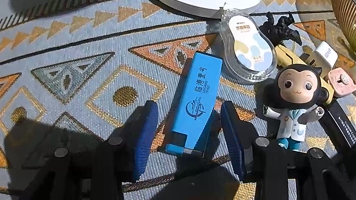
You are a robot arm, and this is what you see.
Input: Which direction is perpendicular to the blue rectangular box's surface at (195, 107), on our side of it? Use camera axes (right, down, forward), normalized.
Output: x=0.07, y=-0.39, z=-0.92
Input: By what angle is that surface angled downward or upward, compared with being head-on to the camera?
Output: 21 degrees upward
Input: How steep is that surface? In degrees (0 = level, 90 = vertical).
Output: 1 degree
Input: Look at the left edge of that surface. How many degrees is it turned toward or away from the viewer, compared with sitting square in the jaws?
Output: 6 degrees toward the viewer
